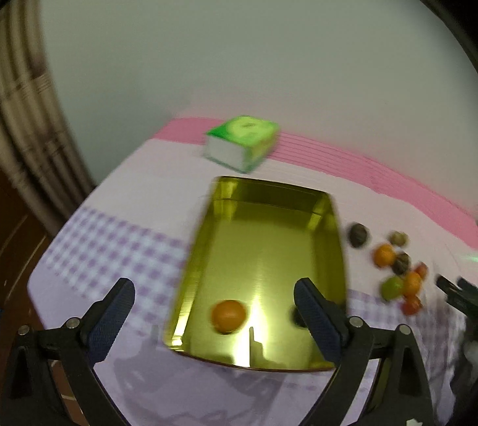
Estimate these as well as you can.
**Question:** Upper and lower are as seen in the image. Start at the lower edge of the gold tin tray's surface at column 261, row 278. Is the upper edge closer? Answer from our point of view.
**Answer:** No.

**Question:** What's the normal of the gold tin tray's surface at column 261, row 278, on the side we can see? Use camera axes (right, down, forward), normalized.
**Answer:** [0.06, -0.65, -0.76]

